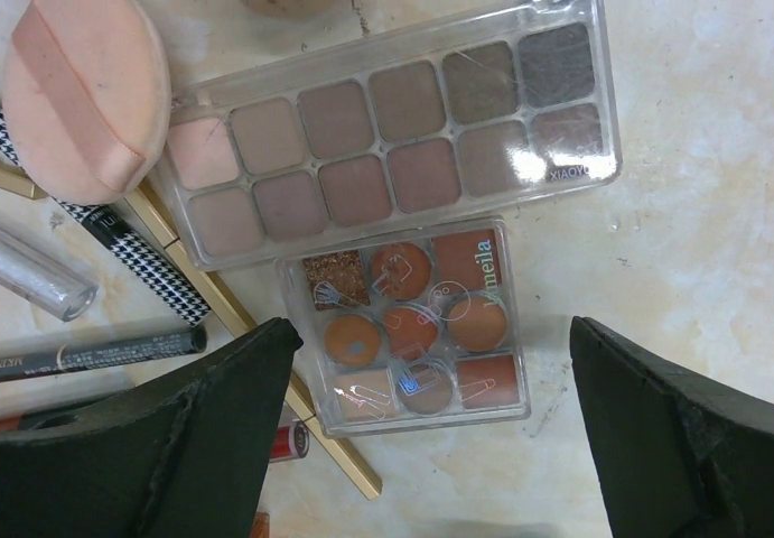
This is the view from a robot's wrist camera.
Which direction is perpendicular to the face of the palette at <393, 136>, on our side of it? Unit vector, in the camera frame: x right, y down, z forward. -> [-0.15, 0.27, -0.95]
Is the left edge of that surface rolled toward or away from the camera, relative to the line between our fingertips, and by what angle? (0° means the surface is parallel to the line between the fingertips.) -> Away by 4 degrees.
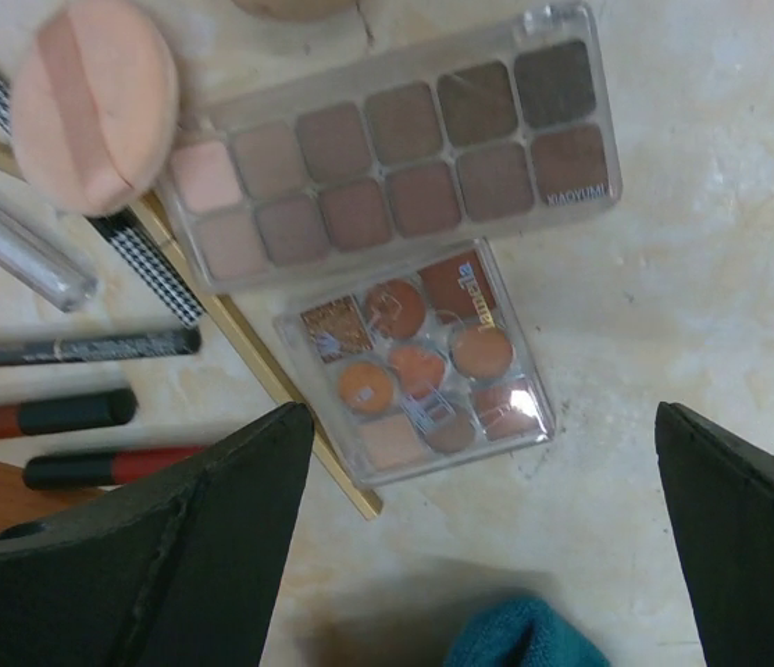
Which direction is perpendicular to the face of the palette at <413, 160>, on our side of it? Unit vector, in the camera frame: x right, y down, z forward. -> [-0.32, 0.31, -0.89]
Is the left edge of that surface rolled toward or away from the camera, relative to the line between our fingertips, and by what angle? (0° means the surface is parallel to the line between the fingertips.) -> Away by 10 degrees.
